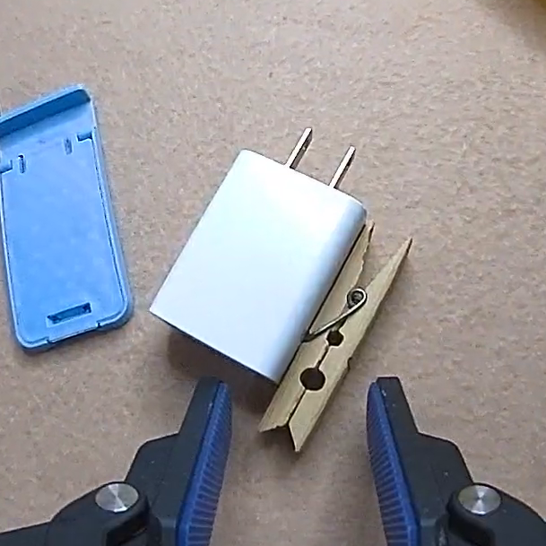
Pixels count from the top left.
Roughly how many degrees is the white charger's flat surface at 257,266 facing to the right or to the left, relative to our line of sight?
8 degrees to the left.
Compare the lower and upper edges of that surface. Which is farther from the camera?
The upper edge.
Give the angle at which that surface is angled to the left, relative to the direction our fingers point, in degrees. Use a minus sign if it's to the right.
5
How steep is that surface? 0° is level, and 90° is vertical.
1 degree.
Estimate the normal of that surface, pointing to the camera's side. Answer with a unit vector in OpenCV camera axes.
(-0.11, -0.26, -0.96)
